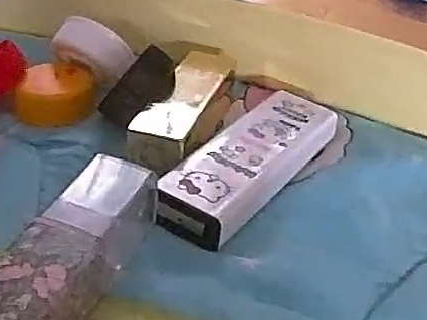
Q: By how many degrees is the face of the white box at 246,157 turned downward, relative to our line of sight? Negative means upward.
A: -55
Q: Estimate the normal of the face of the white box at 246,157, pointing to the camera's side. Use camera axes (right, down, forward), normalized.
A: [0.10, -0.81, -0.58]
